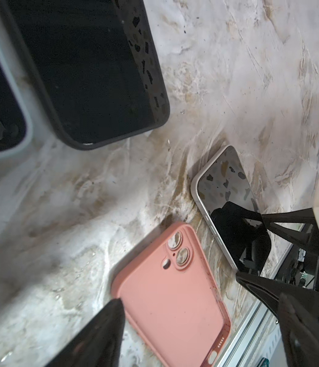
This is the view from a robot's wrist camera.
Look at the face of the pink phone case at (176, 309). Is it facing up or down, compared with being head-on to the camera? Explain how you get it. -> Normal (right, down, forward): (0.57, 0.09, -0.82)
Result: down
